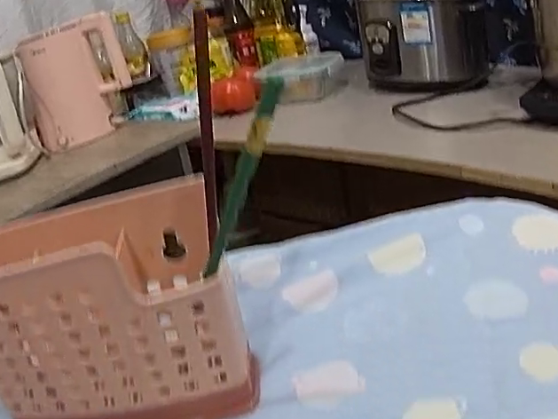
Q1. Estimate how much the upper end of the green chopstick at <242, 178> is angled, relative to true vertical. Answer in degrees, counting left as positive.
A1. -29

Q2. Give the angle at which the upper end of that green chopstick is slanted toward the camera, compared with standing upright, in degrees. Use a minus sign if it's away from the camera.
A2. 12

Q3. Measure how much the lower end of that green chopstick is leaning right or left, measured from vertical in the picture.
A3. 19° left

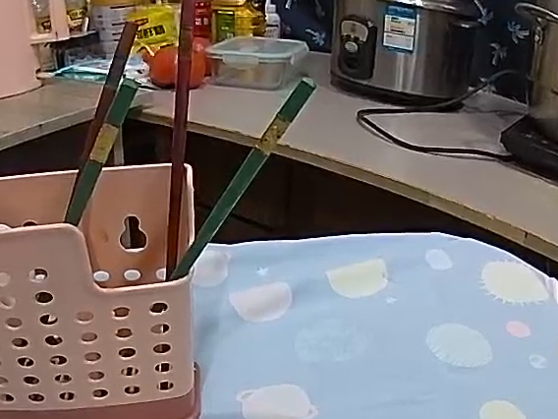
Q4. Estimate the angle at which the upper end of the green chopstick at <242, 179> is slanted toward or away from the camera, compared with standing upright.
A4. 7° toward

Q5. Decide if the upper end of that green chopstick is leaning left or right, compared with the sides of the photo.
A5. right

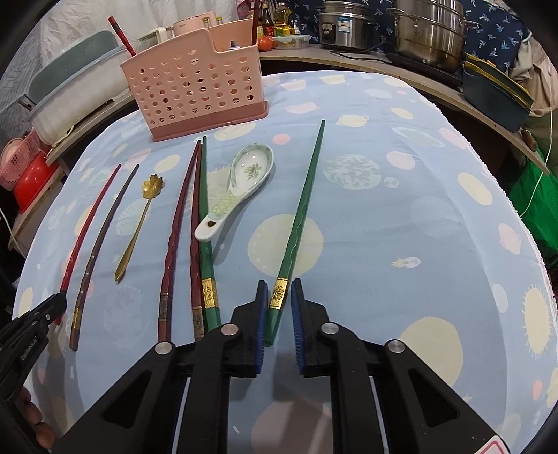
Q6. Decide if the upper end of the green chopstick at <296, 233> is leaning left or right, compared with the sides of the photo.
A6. right

